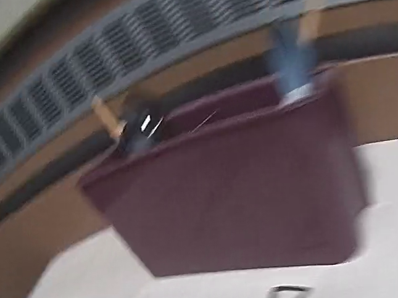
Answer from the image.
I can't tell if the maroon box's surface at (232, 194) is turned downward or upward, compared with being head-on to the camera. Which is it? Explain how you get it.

Normal (right, down, forward): [-0.43, 0.46, -0.78]
Result: Downward.

